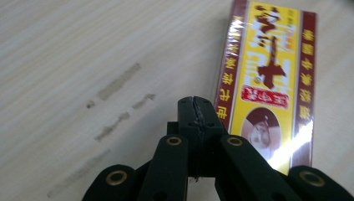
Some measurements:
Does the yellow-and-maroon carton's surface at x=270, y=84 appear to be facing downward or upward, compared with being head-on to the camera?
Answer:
up
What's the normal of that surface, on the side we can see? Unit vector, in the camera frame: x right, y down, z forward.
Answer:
x=-0.03, y=-0.22, z=-0.98
